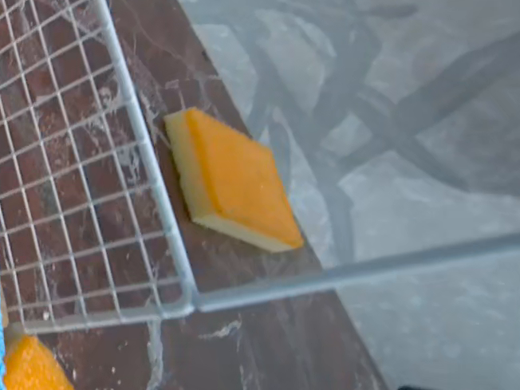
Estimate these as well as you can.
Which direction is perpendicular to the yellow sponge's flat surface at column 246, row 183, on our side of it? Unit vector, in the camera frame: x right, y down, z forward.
[0.90, -0.28, -0.32]
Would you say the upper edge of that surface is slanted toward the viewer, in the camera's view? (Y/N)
N
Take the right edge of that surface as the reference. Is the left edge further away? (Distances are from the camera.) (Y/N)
N
